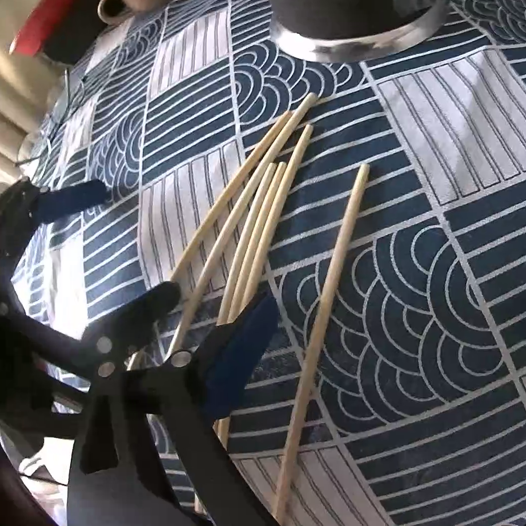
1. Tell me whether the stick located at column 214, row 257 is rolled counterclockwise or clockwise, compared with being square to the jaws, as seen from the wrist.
Clockwise
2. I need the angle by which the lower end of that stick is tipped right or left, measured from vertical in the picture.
Left by 26°
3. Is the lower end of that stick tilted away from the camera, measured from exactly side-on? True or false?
True
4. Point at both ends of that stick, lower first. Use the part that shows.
column 171, row 359 and column 268, row 160
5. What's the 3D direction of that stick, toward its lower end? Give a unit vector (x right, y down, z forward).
(-0.48, 0.87, 0.11)
